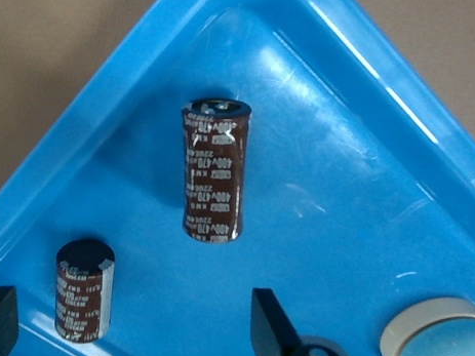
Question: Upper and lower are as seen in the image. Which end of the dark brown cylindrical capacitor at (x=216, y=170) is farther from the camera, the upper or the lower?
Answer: lower

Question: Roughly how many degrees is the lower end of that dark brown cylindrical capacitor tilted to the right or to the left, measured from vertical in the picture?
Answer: 1 degree left

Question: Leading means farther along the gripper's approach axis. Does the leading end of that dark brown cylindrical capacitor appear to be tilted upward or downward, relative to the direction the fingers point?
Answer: down

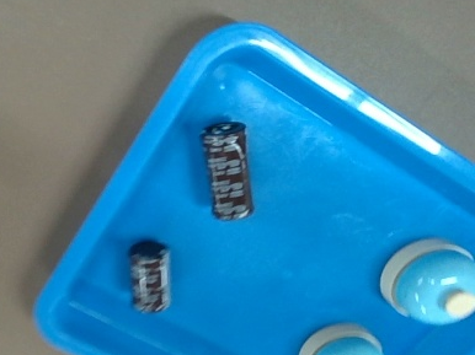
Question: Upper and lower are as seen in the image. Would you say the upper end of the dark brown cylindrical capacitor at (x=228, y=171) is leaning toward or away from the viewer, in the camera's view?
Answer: toward

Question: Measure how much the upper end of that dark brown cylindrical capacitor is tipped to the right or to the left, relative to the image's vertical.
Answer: 7 degrees left

